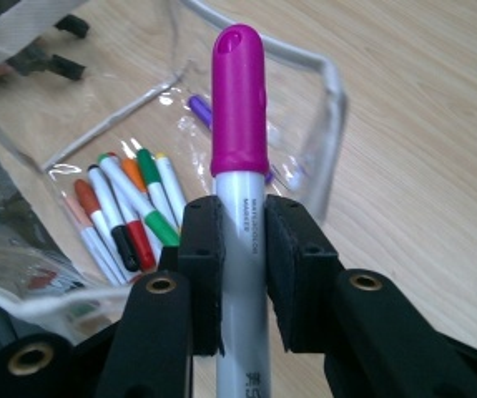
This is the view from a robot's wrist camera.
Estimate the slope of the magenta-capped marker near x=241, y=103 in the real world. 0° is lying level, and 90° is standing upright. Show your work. Ends: upper x=238, y=25; lower x=244, y=174
Axis, lower to upper (right, down, forward): [-0.04, -0.99, 0.15]
Up: [-0.01, -0.41, -0.91]
Result: 15 deg.
